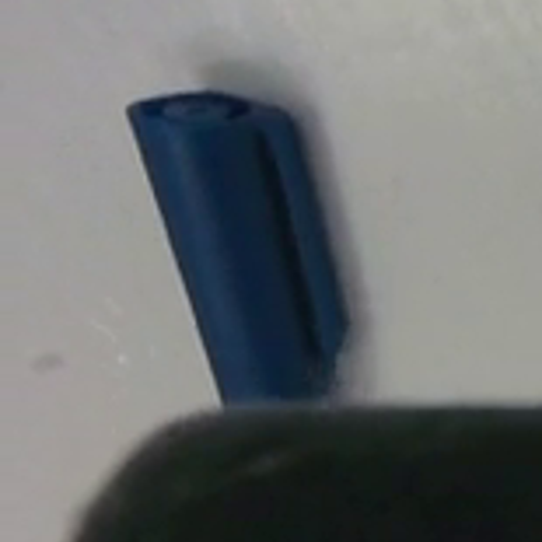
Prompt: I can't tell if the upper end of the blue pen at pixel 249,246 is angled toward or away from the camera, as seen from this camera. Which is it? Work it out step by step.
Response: Ends: upper 211,86; lower 287,407
Axis, lower to upper (right, down, forward): x=-0.22, y=-0.89, z=-0.39
Result: Toward.

